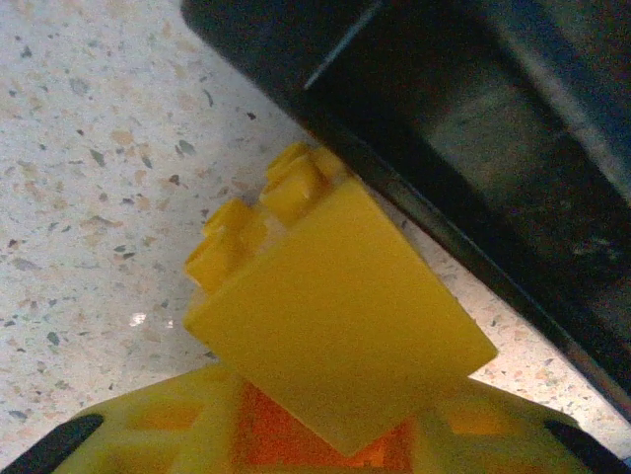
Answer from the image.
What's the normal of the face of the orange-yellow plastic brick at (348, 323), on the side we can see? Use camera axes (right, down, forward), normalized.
(0.06, 0.35, -0.94)
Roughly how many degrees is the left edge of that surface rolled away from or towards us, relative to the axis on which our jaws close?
5° towards
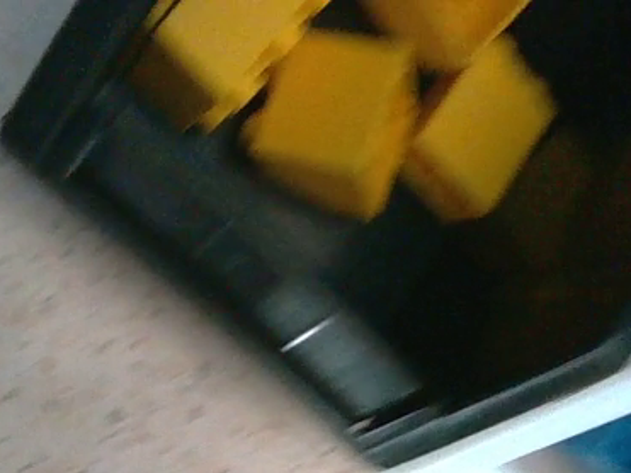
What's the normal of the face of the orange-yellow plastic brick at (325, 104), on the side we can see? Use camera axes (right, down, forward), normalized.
(-0.11, -0.19, -0.97)
